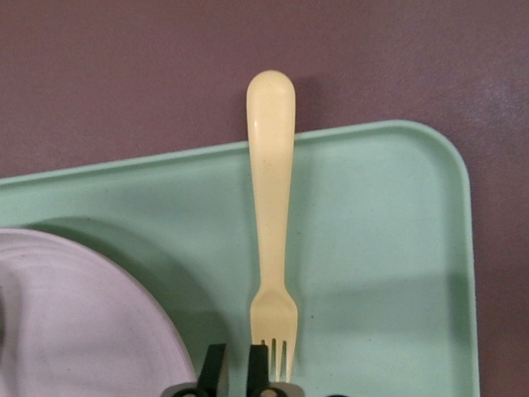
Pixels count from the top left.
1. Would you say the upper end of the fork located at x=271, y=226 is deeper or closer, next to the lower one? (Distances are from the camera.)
closer
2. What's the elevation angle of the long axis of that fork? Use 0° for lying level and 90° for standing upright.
9 deg
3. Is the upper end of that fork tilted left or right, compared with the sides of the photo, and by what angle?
1 deg left
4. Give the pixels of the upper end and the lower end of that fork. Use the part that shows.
x=269, y=71 and x=273, y=381
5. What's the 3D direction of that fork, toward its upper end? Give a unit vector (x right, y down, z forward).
x=-0.02, y=-0.97, z=-0.24
